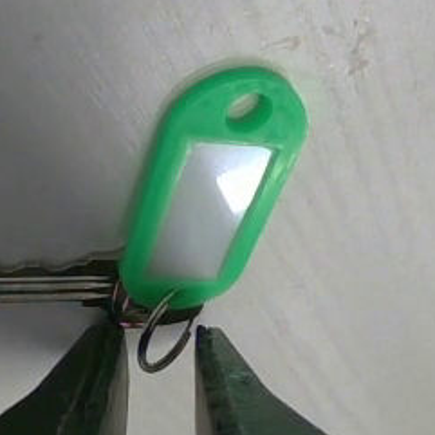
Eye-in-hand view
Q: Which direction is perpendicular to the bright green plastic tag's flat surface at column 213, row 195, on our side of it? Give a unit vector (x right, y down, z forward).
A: [0.28, 0.71, -0.65]
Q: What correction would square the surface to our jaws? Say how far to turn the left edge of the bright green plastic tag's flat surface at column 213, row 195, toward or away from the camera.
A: turn it 14° away from the camera
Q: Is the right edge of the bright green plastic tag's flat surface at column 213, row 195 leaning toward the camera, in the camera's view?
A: no
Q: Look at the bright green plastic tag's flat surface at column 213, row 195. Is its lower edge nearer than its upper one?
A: no
